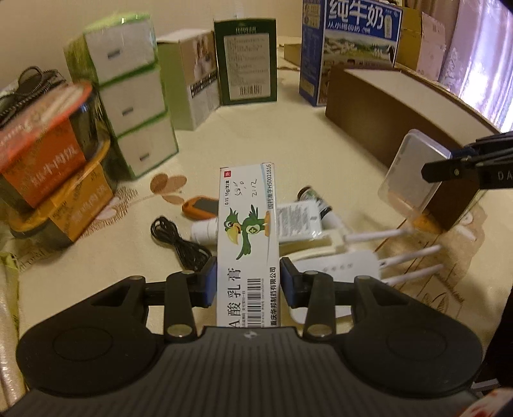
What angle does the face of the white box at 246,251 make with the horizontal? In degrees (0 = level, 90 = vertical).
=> 22 deg
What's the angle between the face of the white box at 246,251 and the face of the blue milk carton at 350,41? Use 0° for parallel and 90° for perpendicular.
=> 71 deg
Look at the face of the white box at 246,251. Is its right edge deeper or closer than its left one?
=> closer
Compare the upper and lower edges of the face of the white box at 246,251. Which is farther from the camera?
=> upper
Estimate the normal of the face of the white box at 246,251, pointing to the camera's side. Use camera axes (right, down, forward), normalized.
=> (-0.15, -0.34, -0.93)
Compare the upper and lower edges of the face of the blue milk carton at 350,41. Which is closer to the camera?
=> upper
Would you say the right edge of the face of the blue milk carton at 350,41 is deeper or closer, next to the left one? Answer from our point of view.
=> deeper
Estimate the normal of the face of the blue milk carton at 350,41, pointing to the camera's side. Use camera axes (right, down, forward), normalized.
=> (0.24, 0.73, -0.64)
